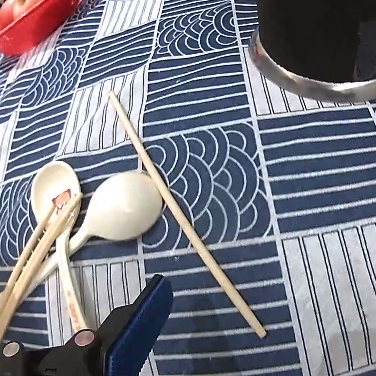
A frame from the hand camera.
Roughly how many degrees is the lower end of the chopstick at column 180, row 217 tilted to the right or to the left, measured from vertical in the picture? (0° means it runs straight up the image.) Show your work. Ends: lower column 265, row 336; upper column 109, row 89
Result: to the right by 32 deg
